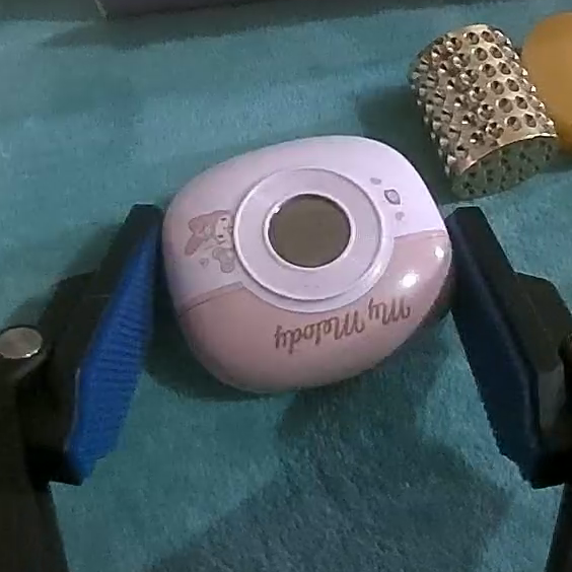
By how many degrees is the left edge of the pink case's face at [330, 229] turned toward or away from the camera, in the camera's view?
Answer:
6 degrees toward.
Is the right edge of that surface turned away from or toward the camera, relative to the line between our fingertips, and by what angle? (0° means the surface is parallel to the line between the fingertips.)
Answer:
2 degrees away.
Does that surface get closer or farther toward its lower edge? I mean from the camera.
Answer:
Closer.
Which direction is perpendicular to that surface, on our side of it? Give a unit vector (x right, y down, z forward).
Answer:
(0.03, -0.31, -0.95)
